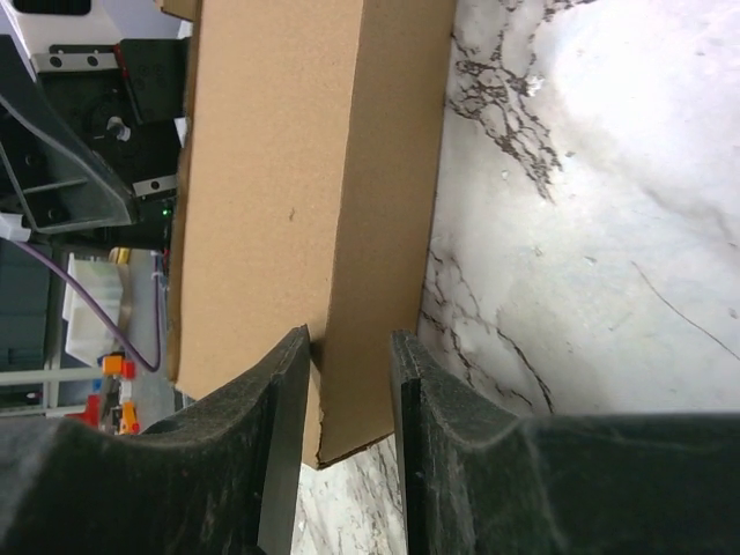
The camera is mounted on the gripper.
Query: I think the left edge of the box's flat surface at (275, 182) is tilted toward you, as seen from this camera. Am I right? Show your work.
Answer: Normal (right, down, forward): x=-0.64, y=0.01, z=-0.77
Result: no
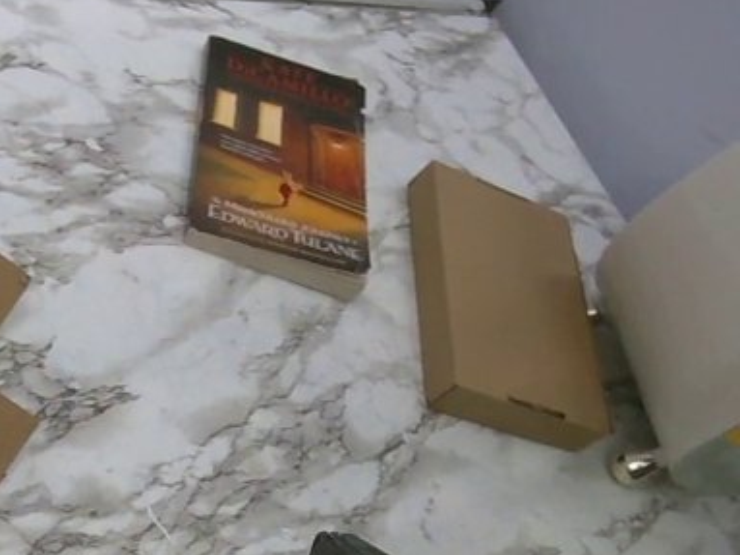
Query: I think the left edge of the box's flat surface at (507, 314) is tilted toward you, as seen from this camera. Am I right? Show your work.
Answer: Normal (right, down, forward): x=0.56, y=-0.55, z=-0.62
Result: yes
